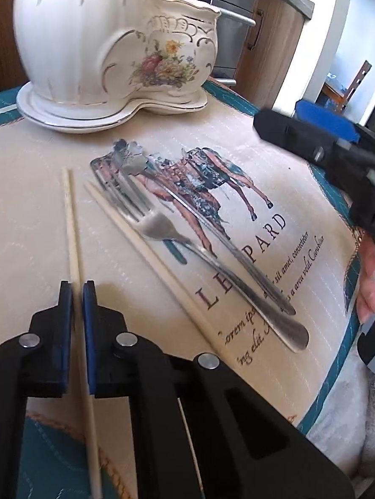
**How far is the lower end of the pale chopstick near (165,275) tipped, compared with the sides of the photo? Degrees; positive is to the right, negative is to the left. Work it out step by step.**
Ends: lower (237,370); upper (86,183)
Result: 39

